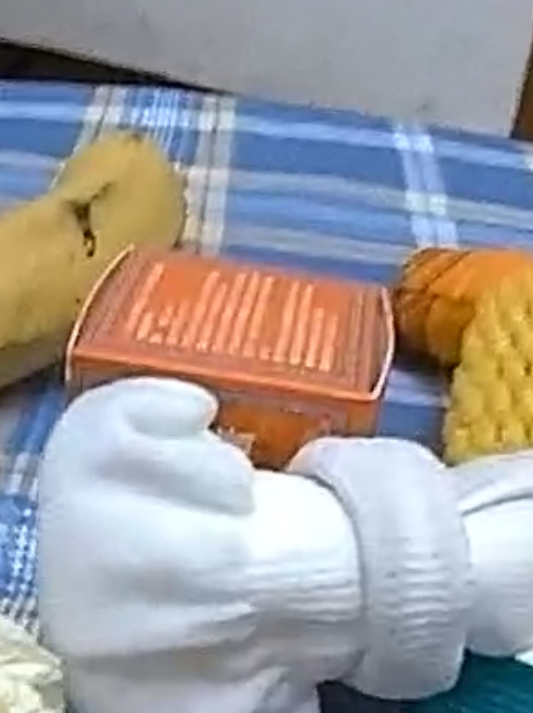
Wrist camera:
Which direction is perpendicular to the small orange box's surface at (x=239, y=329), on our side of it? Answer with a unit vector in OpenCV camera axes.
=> x=0.13, y=-0.86, z=-0.50
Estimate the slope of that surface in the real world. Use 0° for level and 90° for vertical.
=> 2 degrees.
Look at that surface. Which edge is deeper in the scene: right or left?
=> The right edge.
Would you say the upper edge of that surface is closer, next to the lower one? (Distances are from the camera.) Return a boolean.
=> False
